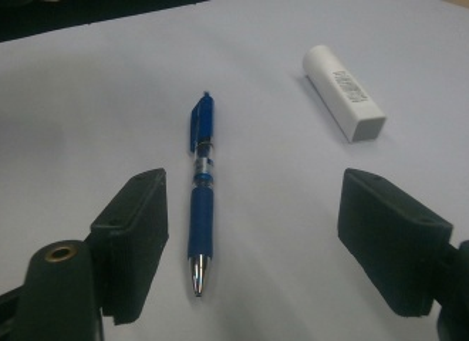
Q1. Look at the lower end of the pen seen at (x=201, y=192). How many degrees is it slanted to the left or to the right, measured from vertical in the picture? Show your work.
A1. Ends: lower (x=201, y=296); upper (x=202, y=92)
Result: 0 degrees

